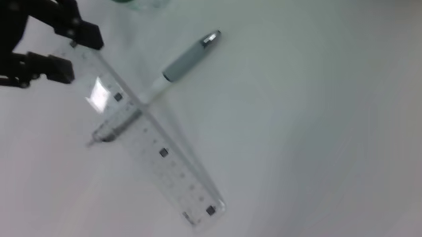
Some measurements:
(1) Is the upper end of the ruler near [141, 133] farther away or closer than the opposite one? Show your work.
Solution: Ends: upper [67, 43]; lower [213, 222]
Axis, lower to upper (right, down, forward): x=-0.58, y=-0.59, z=0.56
Result: farther away
